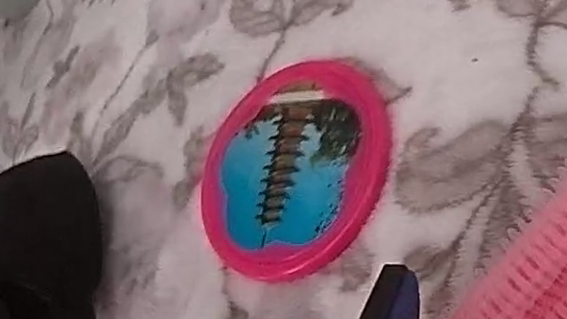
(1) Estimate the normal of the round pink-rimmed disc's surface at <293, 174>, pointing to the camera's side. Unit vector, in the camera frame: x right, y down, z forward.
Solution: (-0.61, -0.39, -0.70)
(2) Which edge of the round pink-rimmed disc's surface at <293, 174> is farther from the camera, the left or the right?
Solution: left
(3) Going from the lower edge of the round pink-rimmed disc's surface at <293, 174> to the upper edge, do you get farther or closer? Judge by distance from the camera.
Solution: farther
